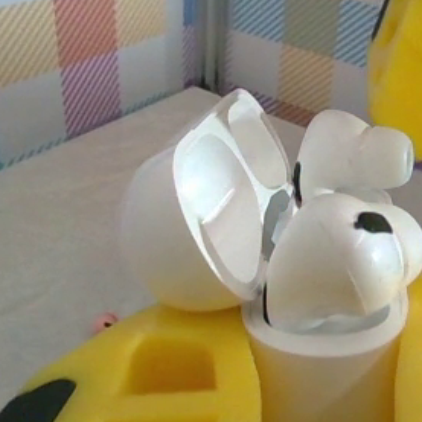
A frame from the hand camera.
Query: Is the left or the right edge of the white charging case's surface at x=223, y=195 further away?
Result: the right edge
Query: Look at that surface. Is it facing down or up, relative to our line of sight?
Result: up
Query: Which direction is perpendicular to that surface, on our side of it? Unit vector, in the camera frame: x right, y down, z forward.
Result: (0.73, -0.31, -0.60)
